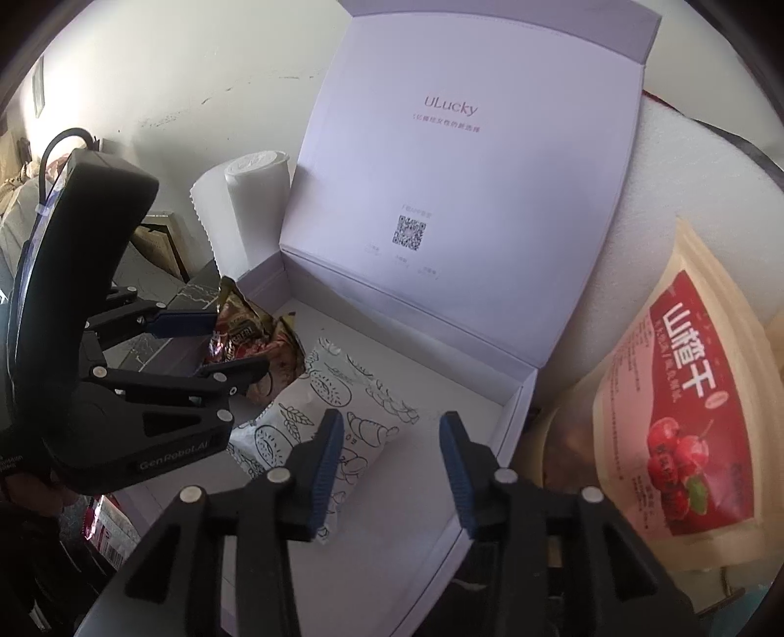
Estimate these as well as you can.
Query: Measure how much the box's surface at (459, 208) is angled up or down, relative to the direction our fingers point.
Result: 6 degrees down
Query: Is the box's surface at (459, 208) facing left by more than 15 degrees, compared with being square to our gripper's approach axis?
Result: yes
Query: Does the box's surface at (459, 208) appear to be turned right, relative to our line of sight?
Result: no
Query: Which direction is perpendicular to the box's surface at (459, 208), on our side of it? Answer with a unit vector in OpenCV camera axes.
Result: [-0.44, 0.25, -0.86]
